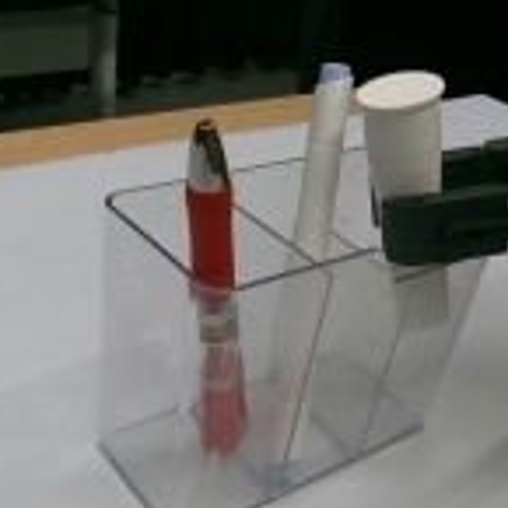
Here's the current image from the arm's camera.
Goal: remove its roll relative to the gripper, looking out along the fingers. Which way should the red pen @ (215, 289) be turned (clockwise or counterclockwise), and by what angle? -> turn it clockwise by 3 deg
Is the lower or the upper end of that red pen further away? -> lower
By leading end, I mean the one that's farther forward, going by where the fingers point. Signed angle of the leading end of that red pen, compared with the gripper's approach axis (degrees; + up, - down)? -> -69
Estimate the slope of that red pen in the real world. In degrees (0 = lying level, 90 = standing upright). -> 80 deg
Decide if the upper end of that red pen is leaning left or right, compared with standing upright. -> left
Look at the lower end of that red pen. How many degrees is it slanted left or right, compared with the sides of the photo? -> right by 4 deg
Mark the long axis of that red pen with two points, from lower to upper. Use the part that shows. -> (226, 454) and (205, 120)
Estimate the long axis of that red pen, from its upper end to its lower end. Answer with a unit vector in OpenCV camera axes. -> (0.02, 0.85, 0.52)
